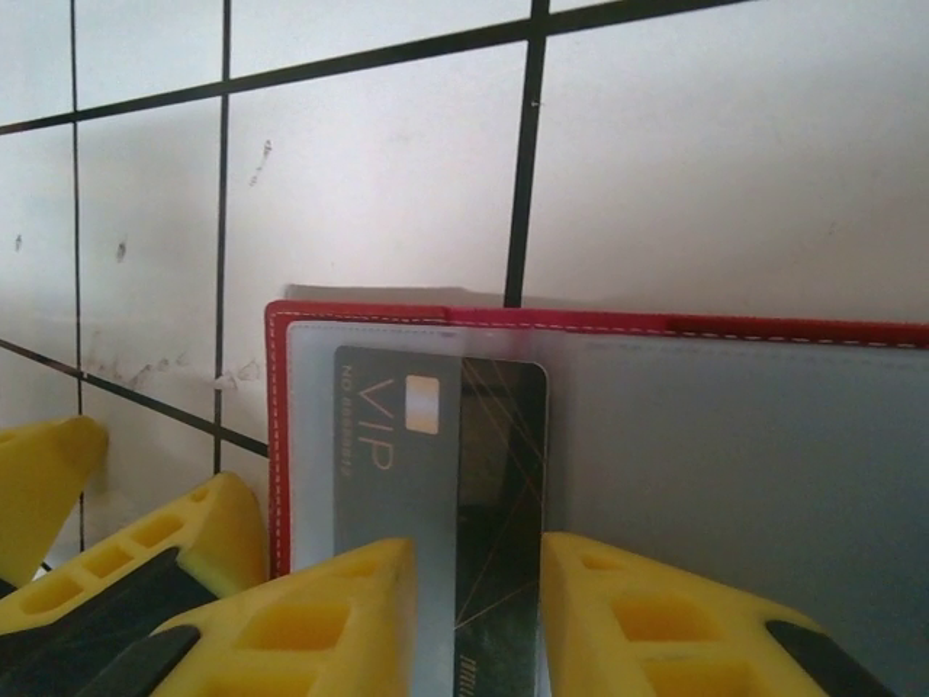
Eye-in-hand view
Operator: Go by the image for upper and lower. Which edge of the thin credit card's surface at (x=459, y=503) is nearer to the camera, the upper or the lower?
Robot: upper
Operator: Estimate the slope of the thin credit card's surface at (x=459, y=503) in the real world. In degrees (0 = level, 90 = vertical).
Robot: 2°
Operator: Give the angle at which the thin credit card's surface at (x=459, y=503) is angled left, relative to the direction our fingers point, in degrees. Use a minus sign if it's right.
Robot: 36
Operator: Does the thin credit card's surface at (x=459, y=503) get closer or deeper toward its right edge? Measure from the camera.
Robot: closer
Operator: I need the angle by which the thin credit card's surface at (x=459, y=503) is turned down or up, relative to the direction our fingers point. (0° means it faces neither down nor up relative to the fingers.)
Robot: 20° up
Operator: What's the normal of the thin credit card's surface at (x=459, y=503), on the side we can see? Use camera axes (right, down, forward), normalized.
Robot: (-0.57, 0.10, -0.81)
